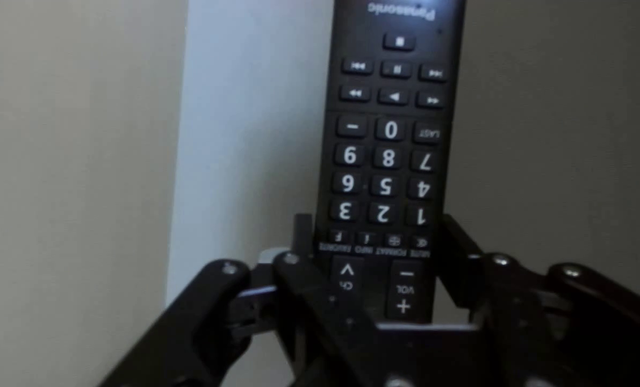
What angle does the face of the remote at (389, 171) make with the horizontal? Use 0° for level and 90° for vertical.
5 degrees
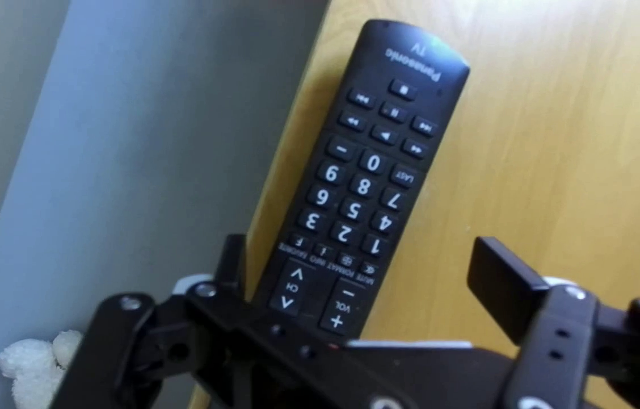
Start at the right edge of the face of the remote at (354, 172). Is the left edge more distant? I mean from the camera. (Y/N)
N
